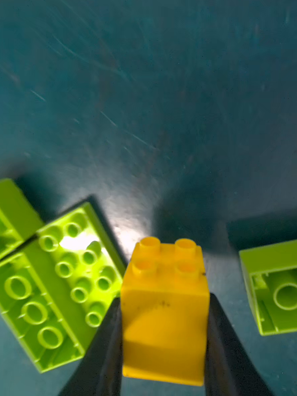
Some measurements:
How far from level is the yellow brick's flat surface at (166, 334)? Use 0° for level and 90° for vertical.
6°

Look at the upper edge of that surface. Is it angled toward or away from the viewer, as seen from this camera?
toward

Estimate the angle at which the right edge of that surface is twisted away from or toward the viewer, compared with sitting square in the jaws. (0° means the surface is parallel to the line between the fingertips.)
5° toward

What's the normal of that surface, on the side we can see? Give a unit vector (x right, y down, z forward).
(-0.11, 0.19, -0.98)

